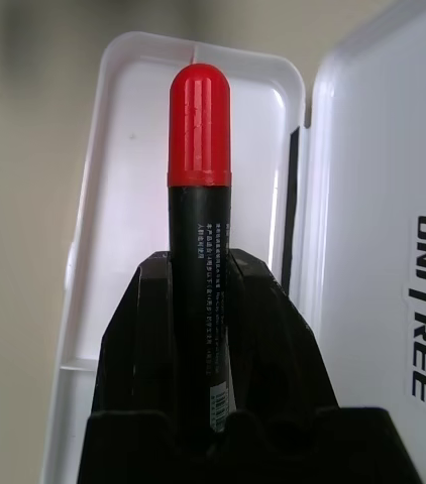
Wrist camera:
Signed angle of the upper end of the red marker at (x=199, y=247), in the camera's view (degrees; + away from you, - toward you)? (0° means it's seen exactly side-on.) -4
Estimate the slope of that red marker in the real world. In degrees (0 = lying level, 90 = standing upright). 9°
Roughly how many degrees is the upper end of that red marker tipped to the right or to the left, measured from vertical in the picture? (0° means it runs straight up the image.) 1° to the left
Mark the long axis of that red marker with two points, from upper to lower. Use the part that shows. (x=196, y=64) and (x=202, y=433)
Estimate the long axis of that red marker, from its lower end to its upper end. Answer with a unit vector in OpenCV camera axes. (-0.02, -1.00, -0.05)
